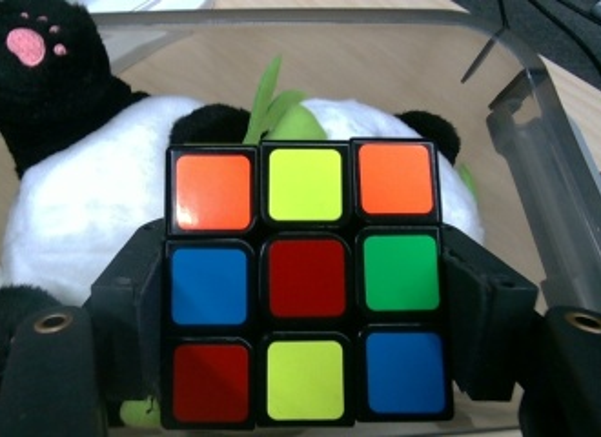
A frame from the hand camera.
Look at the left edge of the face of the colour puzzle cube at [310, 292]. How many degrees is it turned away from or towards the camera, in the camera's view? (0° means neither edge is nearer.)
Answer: 6° towards
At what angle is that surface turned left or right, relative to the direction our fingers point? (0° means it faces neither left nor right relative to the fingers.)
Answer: 1° left
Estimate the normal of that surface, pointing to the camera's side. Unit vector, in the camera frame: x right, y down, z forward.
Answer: x=0.09, y=-0.11, z=-0.99
